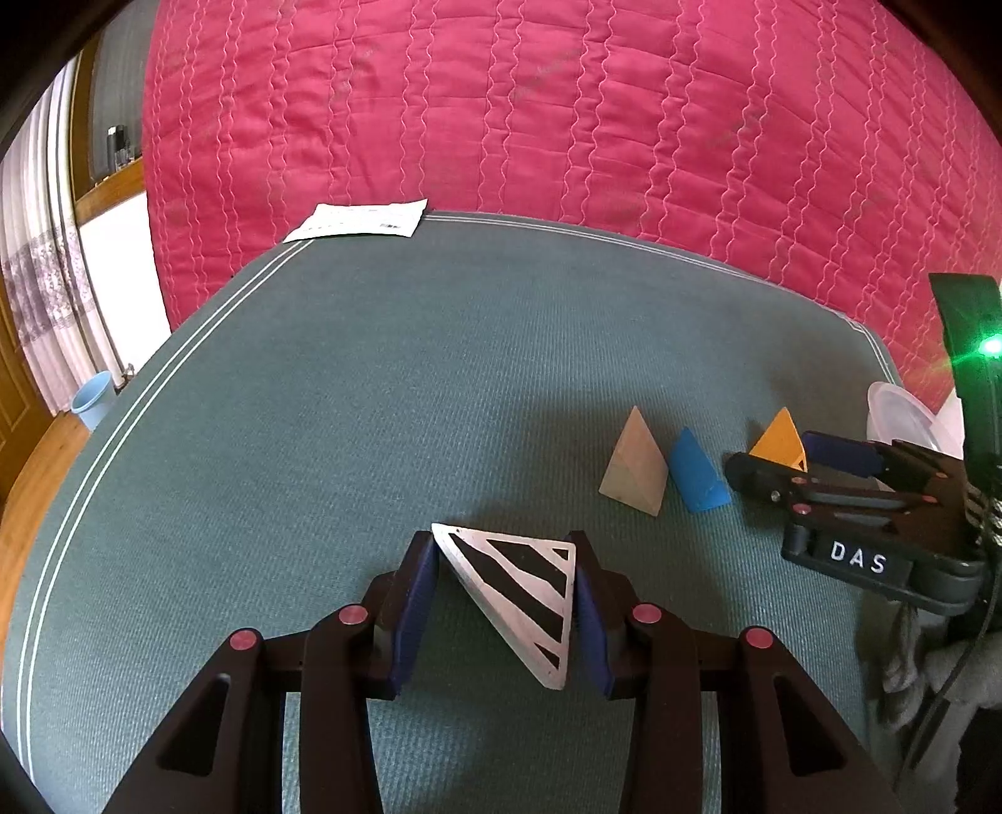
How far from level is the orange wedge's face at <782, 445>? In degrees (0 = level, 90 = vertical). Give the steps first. Normal (right, down, forward): [-0.98, -0.21, 0.03]
Up: [0.09, -0.71, -0.70]
Result: 88 degrees
